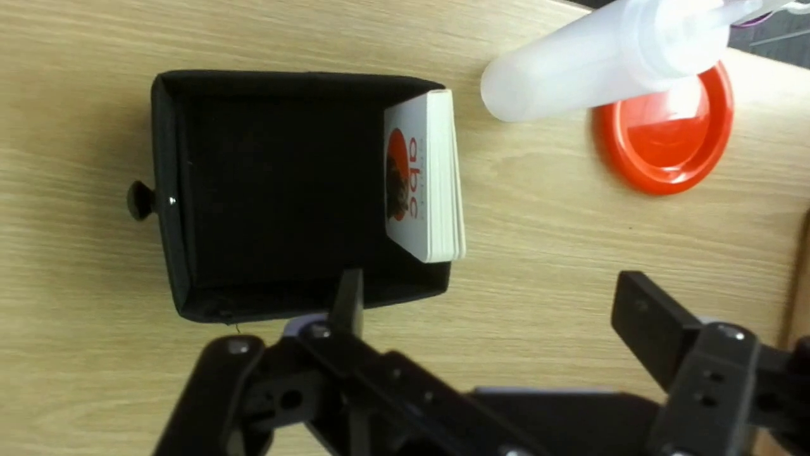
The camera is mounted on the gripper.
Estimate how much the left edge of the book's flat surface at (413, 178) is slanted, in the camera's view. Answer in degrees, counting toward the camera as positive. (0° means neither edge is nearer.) -73
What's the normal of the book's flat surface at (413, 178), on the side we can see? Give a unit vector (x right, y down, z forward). [-0.96, 0.07, -0.26]
